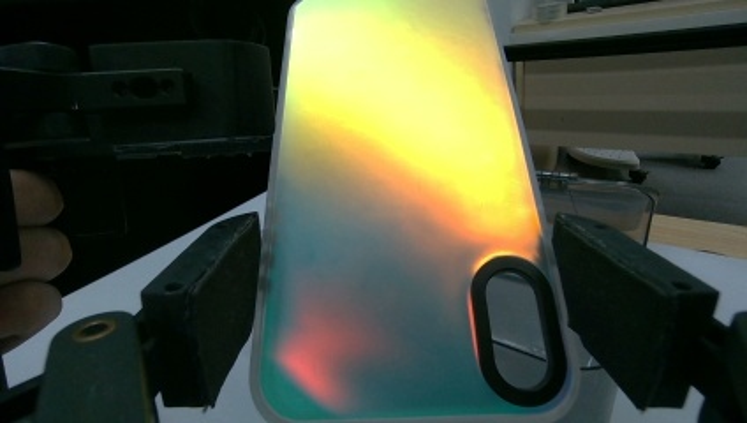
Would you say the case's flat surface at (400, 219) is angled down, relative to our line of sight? no
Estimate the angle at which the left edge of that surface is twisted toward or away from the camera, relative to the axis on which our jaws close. 0°
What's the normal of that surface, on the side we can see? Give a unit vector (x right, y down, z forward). [0.01, -0.36, -0.93]
